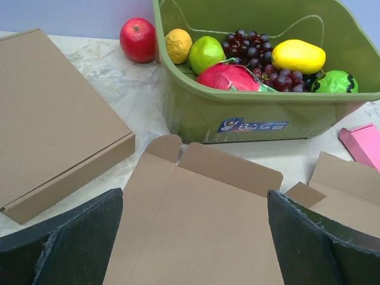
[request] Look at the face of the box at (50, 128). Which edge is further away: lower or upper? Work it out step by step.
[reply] Normal (right, down, forward): (0.16, -0.49, -0.85)
Result: upper
